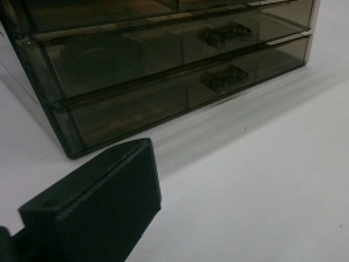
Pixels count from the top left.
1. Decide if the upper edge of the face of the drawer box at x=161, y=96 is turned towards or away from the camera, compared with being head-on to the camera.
towards
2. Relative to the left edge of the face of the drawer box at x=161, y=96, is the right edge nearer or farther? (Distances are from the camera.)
farther
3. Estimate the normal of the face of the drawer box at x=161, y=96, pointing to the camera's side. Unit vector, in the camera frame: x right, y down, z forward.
(0.55, 0.47, -0.69)
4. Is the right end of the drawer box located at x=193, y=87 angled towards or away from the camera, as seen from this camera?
away
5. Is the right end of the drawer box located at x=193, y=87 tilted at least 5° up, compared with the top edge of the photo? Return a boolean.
true
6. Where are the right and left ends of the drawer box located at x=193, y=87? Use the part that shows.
x=311, y=46 and x=57, y=135
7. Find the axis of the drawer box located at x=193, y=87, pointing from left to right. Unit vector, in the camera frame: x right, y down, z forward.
(0.83, -0.40, 0.39)
